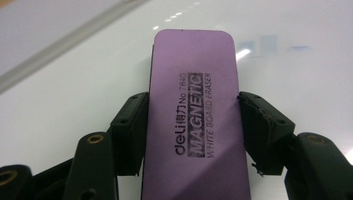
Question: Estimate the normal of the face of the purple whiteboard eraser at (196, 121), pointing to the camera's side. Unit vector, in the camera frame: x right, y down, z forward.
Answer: x=0.01, y=-0.37, z=-0.93

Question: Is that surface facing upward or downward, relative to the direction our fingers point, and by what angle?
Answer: Upward by 39 degrees.

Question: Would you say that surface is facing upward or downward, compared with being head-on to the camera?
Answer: Upward.

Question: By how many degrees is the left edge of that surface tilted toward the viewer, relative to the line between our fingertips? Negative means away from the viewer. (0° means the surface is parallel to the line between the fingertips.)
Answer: 1

